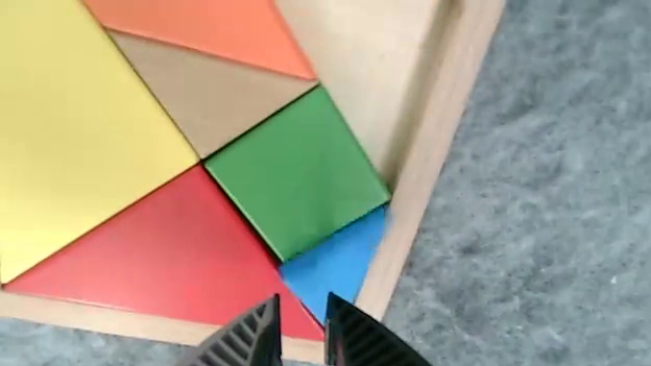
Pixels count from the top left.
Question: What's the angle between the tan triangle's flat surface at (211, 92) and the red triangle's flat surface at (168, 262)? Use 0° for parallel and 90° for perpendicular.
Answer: 4°

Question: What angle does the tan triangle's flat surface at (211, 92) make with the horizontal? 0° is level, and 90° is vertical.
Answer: 3°

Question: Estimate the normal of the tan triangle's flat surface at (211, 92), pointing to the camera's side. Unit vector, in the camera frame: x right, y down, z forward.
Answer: (0.06, 0.30, -0.95)

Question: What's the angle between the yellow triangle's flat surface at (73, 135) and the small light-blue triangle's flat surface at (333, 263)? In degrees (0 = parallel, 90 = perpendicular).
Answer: 4°

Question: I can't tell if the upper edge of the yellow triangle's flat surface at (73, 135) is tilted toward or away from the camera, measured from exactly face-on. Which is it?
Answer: toward the camera

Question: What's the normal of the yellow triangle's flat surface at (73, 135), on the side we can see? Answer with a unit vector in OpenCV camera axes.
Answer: (0.03, 0.35, -0.94)

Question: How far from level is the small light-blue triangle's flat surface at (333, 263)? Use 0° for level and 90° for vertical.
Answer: 2°

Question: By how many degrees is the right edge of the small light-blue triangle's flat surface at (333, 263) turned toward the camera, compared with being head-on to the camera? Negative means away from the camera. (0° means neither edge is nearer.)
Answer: -7

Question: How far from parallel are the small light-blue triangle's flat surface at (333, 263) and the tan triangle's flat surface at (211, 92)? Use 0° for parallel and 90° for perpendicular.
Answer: 3°

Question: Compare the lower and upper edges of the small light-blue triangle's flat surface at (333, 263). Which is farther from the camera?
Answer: the lower edge

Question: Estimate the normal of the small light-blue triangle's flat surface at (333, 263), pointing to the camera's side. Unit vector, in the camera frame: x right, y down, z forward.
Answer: (0.09, 0.33, -0.94)

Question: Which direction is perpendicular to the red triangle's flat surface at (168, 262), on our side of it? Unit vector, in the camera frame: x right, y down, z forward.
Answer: (0.03, 0.36, -0.93)

